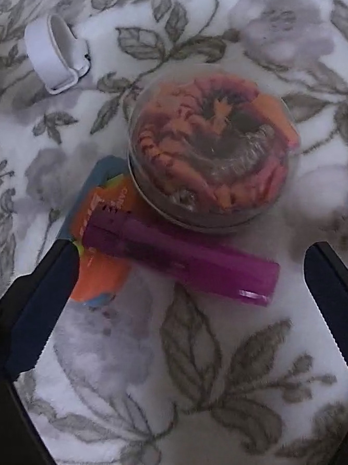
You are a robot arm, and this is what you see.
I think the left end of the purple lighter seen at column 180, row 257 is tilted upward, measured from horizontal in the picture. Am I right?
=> yes
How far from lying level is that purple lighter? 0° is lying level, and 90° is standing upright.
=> 19°
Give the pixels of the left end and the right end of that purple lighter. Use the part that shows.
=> column 88, row 221 and column 274, row 287
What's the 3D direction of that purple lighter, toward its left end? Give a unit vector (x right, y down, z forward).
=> (-0.94, -0.34, 0.03)
